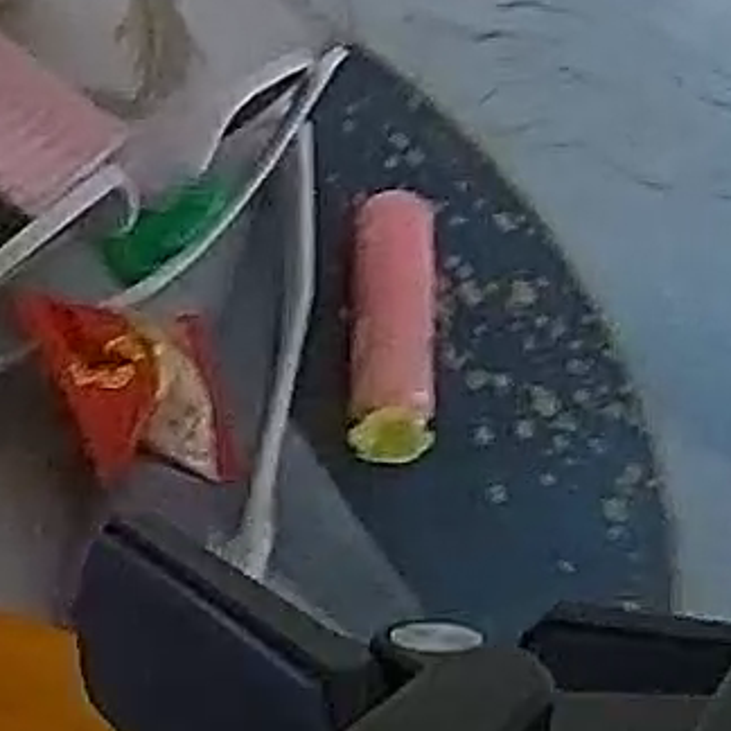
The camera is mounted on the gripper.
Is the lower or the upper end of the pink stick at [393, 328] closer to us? the lower end
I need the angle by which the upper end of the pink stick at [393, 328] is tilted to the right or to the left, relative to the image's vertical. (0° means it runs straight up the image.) 2 degrees to the right
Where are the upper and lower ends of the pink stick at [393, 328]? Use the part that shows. [396, 190] and [387, 466]
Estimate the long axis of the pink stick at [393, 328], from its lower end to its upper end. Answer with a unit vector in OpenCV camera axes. x=0.03, y=-0.79, z=0.61
